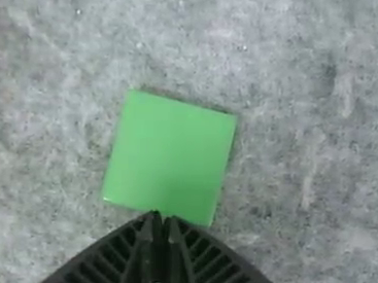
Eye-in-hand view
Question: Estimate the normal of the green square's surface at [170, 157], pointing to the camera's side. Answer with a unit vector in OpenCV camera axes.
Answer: (0.14, -0.08, -0.99)

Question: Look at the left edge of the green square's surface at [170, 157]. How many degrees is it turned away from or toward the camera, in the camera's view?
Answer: Toward the camera by 6°

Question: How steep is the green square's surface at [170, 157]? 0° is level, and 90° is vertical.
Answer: 1°

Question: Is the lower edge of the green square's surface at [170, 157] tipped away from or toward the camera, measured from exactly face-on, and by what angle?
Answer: Toward the camera by 2°

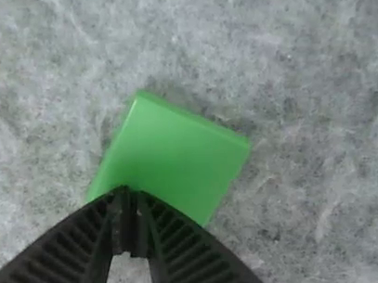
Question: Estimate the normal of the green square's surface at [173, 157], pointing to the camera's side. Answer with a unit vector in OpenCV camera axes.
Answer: (0.12, 0.28, -0.95)

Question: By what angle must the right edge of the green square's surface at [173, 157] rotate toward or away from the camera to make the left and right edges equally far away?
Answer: Turn it toward the camera by 5°

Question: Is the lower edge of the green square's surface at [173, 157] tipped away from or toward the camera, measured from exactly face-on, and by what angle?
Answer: Away from the camera by 18°

